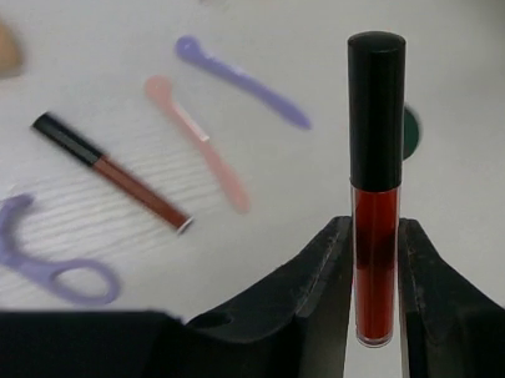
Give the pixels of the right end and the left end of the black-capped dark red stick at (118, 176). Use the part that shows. (187, 226) and (38, 118)
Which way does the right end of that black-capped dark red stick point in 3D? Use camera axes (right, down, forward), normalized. [0.77, 0.63, 0.11]
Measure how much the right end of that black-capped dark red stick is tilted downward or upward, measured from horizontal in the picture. Downward by 36 degrees.
